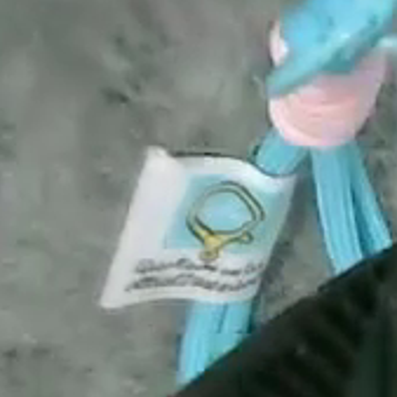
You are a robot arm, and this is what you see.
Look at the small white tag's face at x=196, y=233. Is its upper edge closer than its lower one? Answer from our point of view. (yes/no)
Yes.
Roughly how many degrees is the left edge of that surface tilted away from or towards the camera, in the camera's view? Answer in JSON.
{"direction": "towards", "degrees": 1}
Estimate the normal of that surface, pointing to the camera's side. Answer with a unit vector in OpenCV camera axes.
[0.02, 0.15, -0.99]
